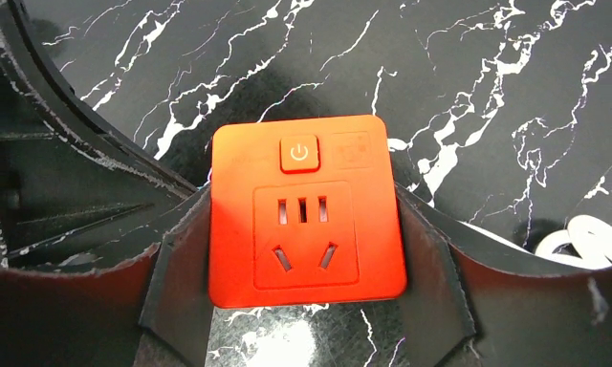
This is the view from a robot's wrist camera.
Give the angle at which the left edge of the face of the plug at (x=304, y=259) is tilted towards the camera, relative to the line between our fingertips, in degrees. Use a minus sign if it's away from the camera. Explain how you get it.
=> Normal (right, down, forward): [-0.06, -0.26, -0.96]
Line between the fingertips: [1.00, -0.01, -0.01]
Result: -2
